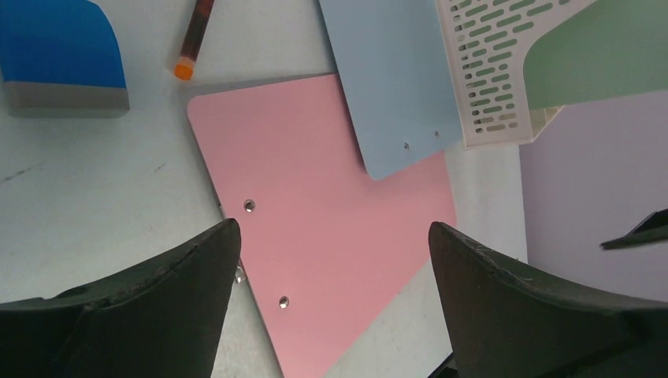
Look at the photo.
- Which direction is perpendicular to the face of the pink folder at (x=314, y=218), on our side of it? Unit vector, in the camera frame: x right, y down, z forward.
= (0.72, -0.06, -0.69)
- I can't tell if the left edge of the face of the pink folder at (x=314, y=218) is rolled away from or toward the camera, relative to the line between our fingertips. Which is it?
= toward
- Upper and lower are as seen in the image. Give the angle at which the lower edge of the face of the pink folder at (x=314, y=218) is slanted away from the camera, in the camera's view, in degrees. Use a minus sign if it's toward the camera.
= 0
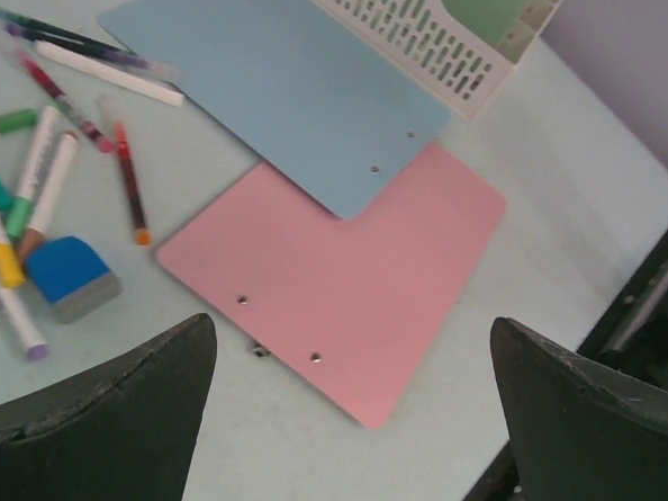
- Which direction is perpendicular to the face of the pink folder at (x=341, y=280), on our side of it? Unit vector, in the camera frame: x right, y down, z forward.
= (0.31, -0.47, -0.83)
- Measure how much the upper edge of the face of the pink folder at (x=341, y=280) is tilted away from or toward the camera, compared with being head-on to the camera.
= 26° away
